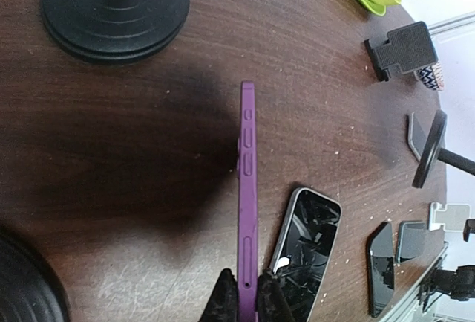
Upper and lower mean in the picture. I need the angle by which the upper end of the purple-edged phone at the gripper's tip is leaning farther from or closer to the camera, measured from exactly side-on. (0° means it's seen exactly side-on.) 26 deg farther.
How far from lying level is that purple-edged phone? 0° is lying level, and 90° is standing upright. 22 deg.
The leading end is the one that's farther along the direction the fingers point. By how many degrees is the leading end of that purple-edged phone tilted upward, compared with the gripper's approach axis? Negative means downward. 34
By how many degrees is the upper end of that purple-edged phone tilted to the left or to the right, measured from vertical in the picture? 0 deg.
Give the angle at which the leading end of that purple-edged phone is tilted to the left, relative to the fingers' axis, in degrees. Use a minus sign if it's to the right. 0
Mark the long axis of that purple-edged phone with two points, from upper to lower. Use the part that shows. (247, 82) and (247, 321)
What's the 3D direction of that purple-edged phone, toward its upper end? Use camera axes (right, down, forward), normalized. x=0.02, y=-0.87, z=0.50
